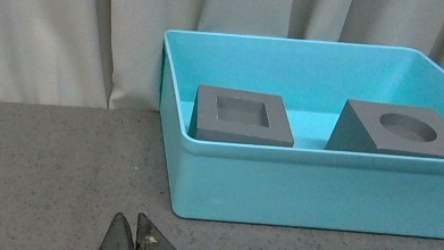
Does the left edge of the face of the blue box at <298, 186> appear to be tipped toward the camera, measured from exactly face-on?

yes

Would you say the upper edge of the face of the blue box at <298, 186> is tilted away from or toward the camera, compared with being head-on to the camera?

toward

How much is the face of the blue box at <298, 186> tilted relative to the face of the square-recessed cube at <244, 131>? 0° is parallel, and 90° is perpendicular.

84 degrees

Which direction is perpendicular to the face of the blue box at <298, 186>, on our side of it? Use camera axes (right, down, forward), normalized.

[0.13, 0.63, -0.76]

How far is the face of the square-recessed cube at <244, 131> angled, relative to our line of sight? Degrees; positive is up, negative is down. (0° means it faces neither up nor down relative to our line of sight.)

58

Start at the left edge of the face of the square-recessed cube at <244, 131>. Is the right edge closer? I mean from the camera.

no

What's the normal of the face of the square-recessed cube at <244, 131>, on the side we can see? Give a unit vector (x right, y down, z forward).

[0.20, -0.83, -0.52]

